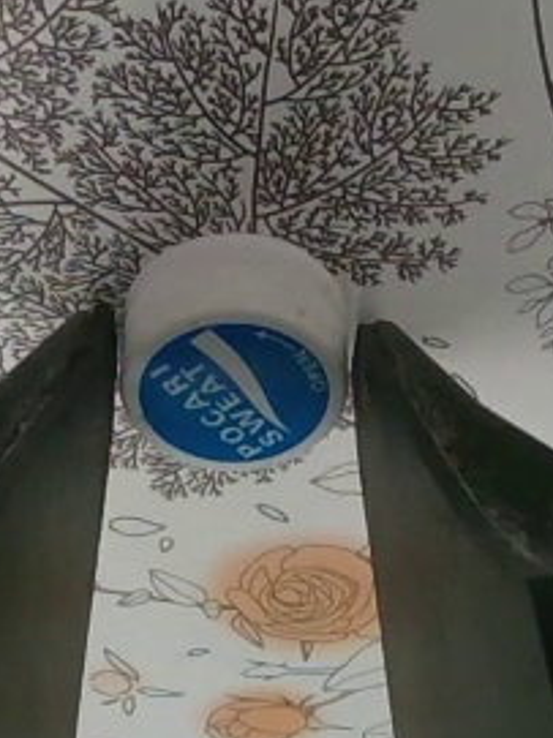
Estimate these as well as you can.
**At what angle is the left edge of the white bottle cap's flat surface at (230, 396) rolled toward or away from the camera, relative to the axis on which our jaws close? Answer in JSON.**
{"direction": "none", "degrees": 0}

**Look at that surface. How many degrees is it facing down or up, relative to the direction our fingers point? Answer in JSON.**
{"direction": "up", "degrees": 17}

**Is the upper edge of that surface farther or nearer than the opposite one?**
nearer

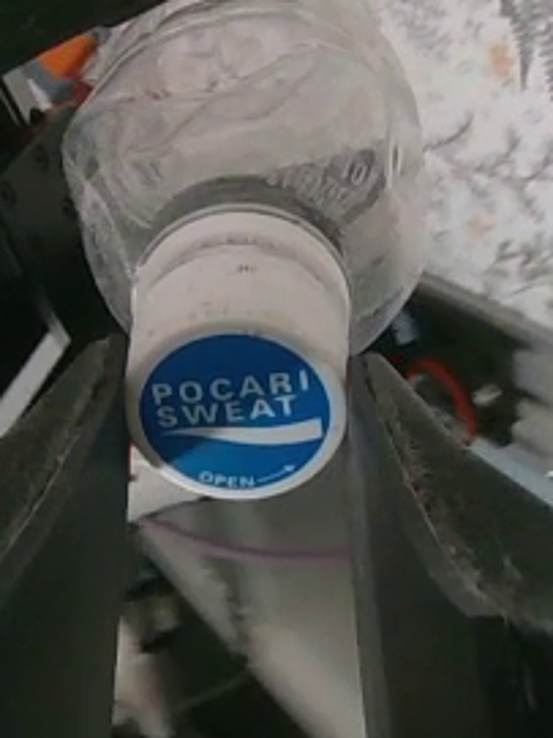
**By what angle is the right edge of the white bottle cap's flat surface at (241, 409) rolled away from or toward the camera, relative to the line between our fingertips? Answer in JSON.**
{"direction": "toward", "degrees": 1}

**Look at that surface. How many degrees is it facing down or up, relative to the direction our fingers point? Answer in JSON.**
{"direction": "up", "degrees": 28}

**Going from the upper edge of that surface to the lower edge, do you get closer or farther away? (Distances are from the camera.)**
farther away

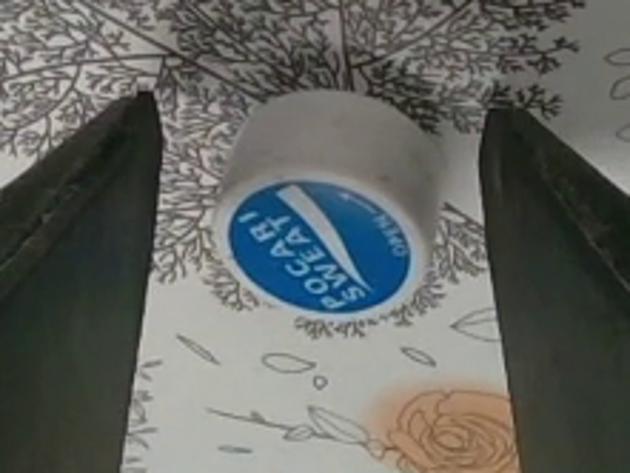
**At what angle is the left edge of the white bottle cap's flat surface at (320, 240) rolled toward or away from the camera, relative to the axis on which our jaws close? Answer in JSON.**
{"direction": "away", "degrees": 10}

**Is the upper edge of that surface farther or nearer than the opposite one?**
nearer

